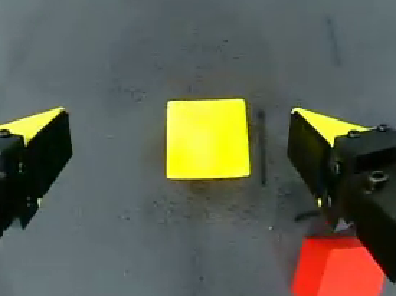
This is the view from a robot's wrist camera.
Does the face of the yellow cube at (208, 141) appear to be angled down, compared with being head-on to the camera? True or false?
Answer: false
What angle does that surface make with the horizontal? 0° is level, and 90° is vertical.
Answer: 4 degrees
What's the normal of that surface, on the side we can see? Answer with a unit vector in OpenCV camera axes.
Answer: [-0.01, -0.17, -0.99]
